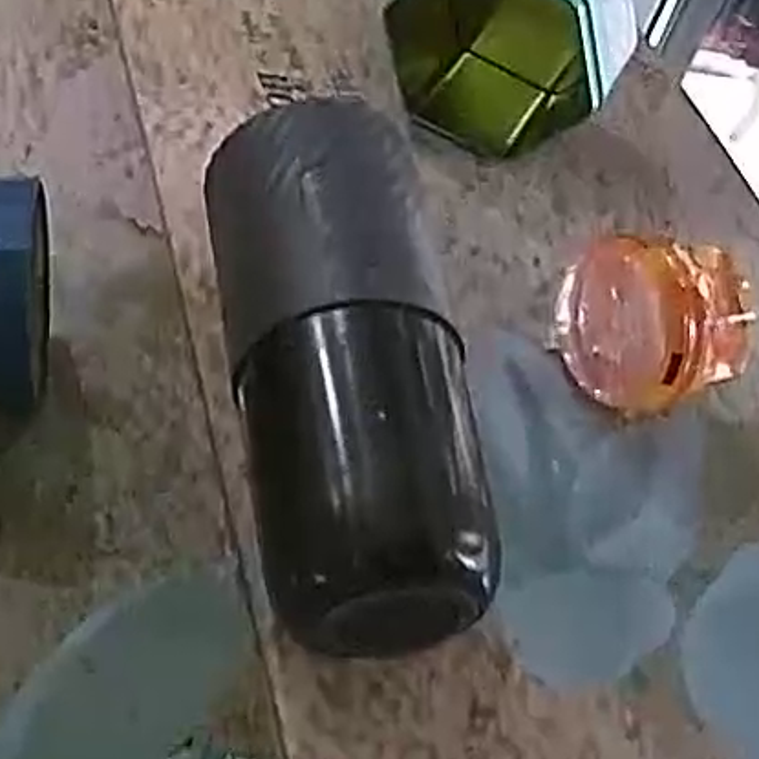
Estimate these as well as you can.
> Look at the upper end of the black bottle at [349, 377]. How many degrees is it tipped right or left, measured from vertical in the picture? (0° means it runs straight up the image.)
11 degrees left
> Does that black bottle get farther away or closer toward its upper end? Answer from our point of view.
farther away
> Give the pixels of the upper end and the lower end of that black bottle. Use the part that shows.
[293, 101] and [397, 654]
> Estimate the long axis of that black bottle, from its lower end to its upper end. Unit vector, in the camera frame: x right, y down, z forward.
x=-0.17, y=-0.86, z=0.48
